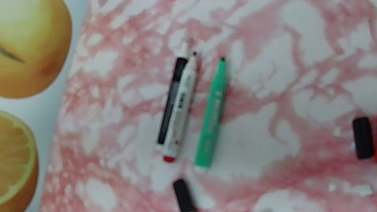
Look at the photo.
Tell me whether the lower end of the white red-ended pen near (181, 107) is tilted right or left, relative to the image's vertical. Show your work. Ends: lower (168, 162); upper (195, 51)
Result: left
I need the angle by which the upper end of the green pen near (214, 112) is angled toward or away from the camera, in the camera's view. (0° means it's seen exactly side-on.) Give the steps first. Ends: upper (224, 57); lower (202, 167)
Axis, lower to upper (right, down, forward): (0.21, -0.96, 0.17)
Result: away from the camera by 10 deg
